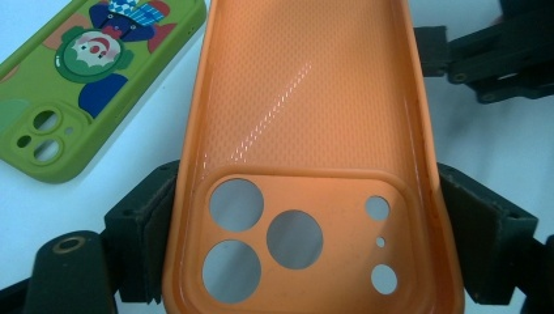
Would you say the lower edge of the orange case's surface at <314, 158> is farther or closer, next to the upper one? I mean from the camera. closer
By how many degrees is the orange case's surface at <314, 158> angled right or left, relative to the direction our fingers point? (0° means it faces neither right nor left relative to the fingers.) 0°
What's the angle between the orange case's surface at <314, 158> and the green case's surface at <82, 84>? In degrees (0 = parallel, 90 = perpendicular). 3°
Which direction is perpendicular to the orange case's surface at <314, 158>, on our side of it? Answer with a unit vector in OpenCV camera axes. (0.00, -0.37, -0.93)
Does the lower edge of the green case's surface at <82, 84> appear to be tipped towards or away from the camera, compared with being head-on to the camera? towards the camera
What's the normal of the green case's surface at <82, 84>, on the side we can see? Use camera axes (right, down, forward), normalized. (0.04, -0.35, -0.93)
